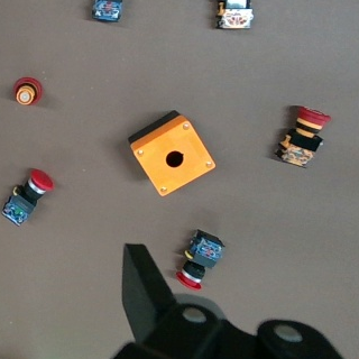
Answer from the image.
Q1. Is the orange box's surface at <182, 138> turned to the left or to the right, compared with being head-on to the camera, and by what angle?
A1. to the right by 14°

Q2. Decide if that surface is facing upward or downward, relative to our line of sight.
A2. downward

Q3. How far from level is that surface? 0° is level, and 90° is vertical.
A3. 0°

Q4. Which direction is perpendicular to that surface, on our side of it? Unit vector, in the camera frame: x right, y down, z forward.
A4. (0.23, 0.35, -0.91)

